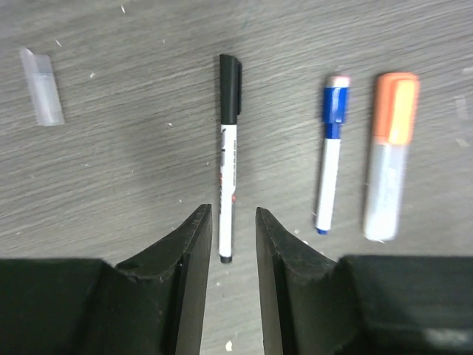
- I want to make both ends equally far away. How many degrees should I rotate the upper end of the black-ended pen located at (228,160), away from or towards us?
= turn it away from us by 15°
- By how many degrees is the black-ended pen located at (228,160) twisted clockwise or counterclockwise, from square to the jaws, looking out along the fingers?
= clockwise by 2°
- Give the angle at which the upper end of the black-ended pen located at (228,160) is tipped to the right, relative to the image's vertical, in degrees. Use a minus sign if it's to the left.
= 2
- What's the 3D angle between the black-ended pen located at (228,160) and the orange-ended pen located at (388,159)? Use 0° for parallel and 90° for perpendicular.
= 5°
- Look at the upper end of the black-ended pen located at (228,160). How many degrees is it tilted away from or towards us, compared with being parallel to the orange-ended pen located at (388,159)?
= away from us by 2°
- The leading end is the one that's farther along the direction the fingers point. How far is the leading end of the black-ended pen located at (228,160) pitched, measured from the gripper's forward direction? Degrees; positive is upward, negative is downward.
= 56
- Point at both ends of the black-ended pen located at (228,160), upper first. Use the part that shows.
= (231,54) and (225,262)
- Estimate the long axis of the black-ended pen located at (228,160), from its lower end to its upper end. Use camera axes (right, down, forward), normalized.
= x=0.03, y=-0.96, z=-0.28
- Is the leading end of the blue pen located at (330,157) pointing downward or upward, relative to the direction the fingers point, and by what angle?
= upward by 58°
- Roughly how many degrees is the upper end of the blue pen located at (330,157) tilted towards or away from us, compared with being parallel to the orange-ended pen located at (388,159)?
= 0°
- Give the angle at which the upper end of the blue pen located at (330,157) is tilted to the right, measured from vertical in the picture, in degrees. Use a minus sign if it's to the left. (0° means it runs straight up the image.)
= 6
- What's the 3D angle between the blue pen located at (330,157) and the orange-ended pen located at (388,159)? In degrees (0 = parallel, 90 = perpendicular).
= 3°
